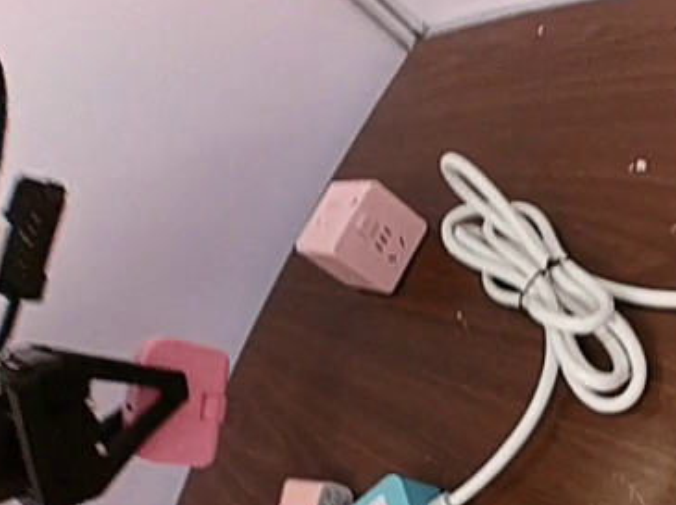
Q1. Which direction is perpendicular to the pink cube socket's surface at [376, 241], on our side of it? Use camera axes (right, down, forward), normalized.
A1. (0.46, 0.12, -0.88)

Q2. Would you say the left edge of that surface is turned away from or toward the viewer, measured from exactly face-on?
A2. toward the viewer

